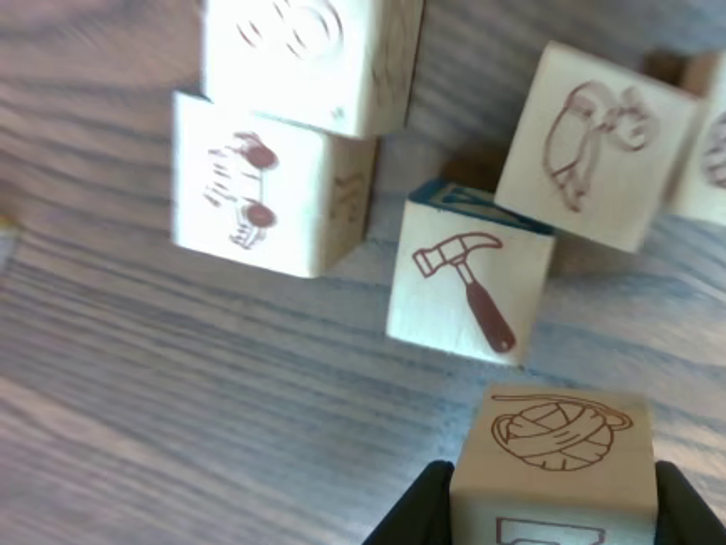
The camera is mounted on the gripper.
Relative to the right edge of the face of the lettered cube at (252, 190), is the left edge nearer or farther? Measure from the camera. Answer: farther
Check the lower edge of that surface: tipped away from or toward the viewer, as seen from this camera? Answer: away
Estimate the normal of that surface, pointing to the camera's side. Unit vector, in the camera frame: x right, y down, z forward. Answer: [-0.33, 0.32, -0.89]
